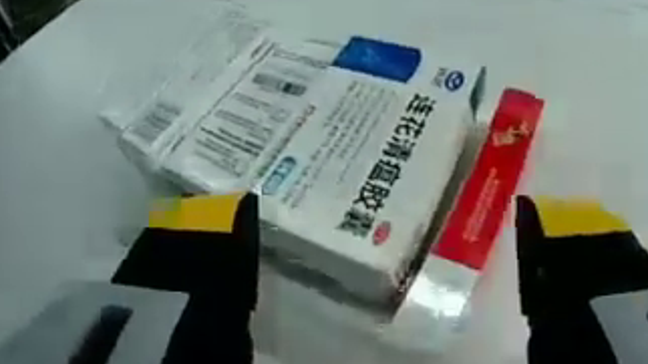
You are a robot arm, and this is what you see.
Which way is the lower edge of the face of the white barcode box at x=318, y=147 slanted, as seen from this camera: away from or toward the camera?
Toward the camera.
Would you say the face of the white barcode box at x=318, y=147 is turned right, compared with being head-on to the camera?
No.
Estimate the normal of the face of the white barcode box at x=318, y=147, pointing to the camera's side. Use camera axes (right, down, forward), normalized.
(-0.21, -0.53, -0.82)
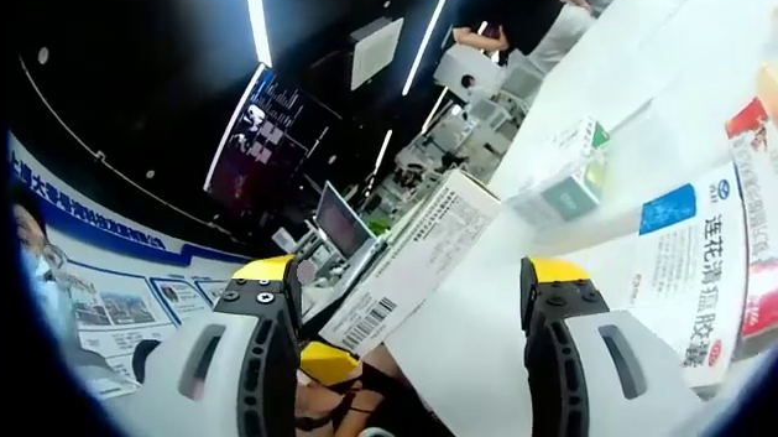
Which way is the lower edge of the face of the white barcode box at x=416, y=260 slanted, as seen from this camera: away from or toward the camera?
Away from the camera.
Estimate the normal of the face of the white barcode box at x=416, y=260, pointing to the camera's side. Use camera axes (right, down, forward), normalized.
(-0.13, 0.11, -0.99)
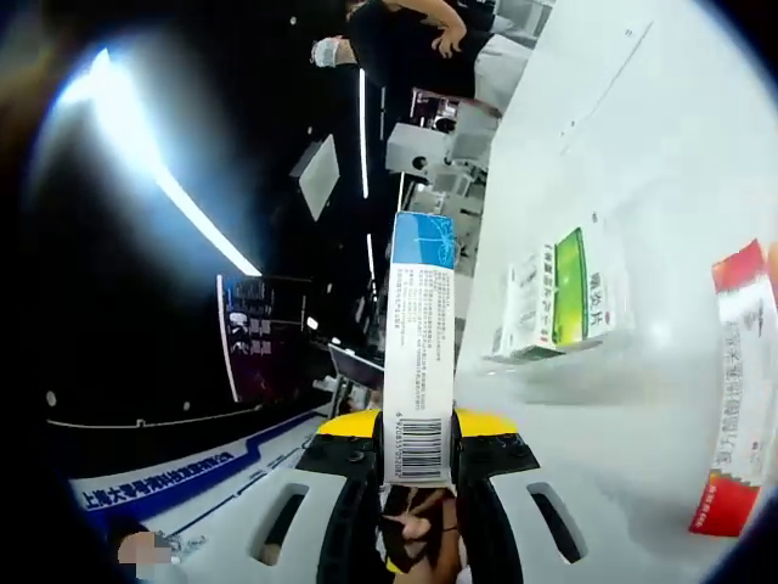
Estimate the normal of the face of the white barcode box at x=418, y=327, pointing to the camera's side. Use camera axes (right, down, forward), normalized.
(0.00, -0.30, -0.95)
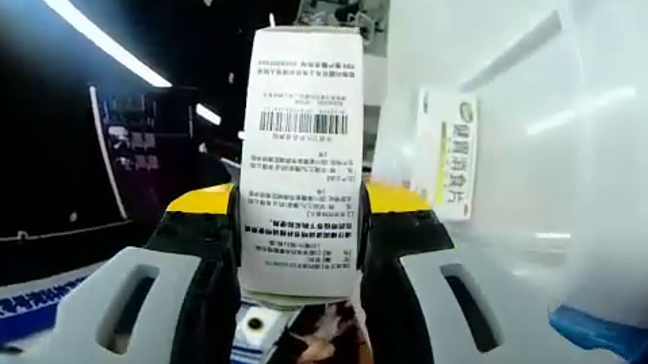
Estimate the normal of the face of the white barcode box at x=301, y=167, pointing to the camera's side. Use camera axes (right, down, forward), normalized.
(0.04, -0.01, -1.00)
